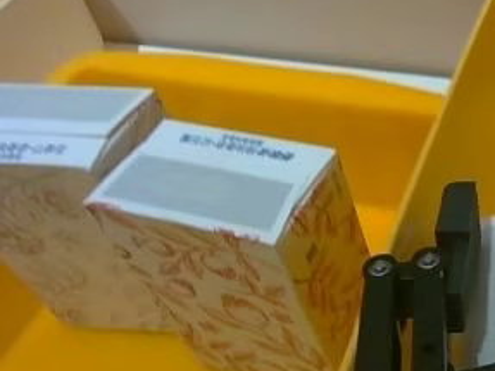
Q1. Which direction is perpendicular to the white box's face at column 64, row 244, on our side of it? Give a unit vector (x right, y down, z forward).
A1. (-0.38, 0.75, -0.54)

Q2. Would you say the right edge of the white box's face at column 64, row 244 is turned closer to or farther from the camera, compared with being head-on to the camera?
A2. Closer to the camera

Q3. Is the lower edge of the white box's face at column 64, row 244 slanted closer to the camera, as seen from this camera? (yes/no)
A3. No

